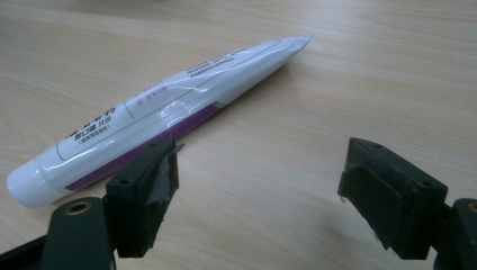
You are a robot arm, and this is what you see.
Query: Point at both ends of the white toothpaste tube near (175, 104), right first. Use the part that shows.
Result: (310, 31) and (12, 194)
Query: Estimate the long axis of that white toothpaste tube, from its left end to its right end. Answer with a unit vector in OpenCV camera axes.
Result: x=0.86, y=-0.50, z=0.13
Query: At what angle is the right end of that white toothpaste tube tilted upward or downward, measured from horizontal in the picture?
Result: 29 degrees up.
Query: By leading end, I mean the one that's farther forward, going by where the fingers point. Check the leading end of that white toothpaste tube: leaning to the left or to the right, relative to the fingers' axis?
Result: Right.
